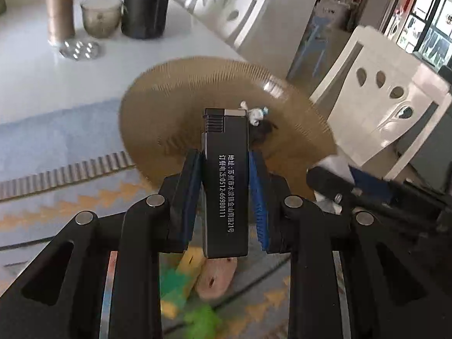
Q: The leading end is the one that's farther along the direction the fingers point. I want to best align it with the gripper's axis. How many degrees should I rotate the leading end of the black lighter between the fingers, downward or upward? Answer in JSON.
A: {"turn": "down", "degrees": 63}
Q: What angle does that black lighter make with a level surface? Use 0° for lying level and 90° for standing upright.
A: 40°
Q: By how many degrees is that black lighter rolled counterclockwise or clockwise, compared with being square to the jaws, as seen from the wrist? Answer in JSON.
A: {"direction": "CCW", "degrees": 1}
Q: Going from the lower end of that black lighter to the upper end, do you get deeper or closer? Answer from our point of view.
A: closer
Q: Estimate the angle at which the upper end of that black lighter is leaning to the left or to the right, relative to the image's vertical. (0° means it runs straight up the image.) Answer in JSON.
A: {"direction": "none", "degrees": 0}
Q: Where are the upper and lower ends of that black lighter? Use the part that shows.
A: (226,107) and (226,260)
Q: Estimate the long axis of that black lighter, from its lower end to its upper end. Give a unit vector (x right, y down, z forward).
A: x=-0.01, y=-0.99, z=-0.11
